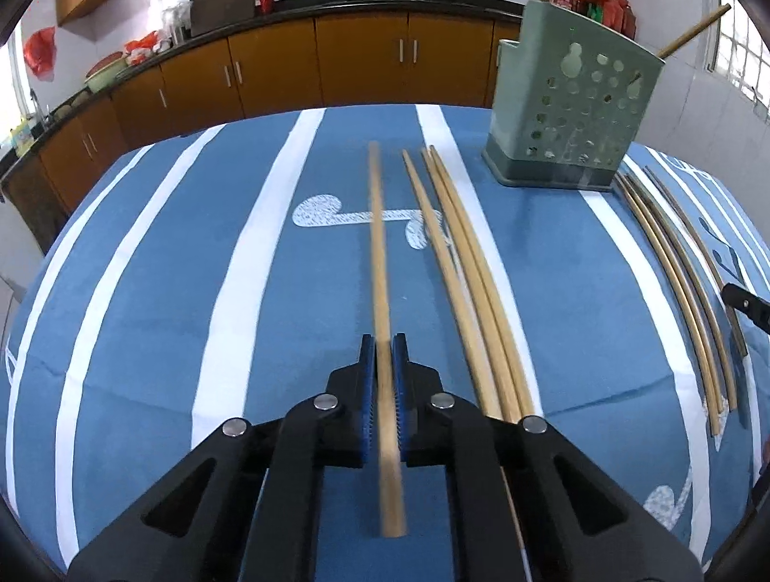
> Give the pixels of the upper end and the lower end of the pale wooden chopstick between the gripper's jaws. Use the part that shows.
(374,142) and (393,538)
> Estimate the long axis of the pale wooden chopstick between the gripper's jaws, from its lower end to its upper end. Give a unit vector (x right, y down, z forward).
(-0.05, -0.80, 0.59)
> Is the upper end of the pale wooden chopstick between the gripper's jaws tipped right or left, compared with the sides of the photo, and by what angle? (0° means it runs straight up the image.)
3° left
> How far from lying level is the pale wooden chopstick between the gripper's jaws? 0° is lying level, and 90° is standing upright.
2°
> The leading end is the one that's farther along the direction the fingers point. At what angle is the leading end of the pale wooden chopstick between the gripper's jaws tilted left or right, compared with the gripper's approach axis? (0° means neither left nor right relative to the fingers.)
3° left
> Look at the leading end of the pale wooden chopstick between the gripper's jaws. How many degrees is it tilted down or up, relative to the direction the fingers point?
34° up
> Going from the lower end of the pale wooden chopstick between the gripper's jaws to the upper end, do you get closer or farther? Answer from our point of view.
Farther
